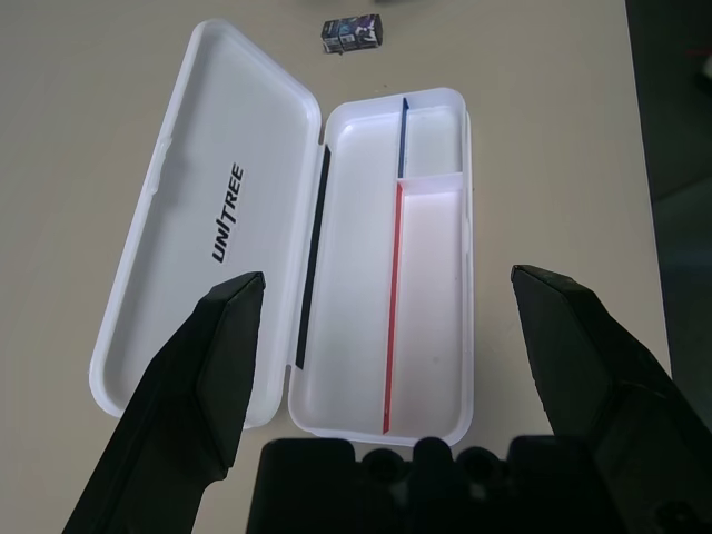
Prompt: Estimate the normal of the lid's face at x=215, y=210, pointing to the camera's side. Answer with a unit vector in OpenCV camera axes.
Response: [0.82, -0.16, -0.55]

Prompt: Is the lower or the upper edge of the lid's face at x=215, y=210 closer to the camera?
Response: lower

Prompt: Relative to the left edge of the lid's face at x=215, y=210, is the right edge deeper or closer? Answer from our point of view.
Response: deeper

